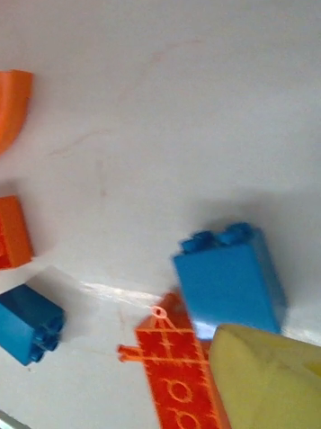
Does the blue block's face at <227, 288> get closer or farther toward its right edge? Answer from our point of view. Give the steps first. Normal (right, down, forward): x=-0.34, y=0.15, z=-0.93
Result: closer
